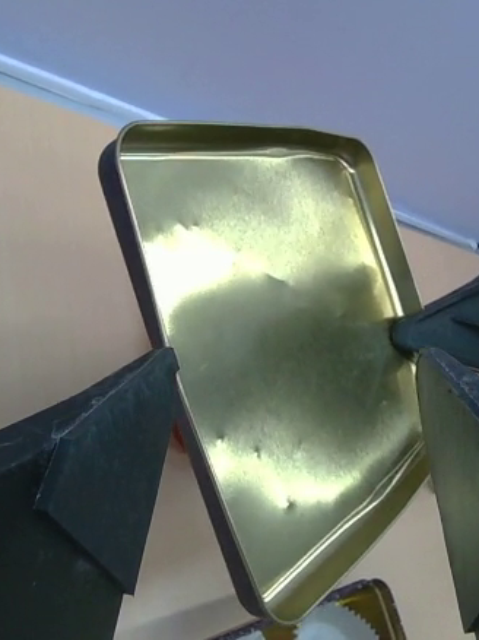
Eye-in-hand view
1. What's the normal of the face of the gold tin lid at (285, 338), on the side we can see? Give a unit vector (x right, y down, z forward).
[0.70, -0.25, -0.67]
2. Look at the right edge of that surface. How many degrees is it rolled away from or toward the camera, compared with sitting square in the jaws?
52 degrees away from the camera.
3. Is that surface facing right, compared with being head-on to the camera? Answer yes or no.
Yes.
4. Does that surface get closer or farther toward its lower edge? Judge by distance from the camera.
Closer.
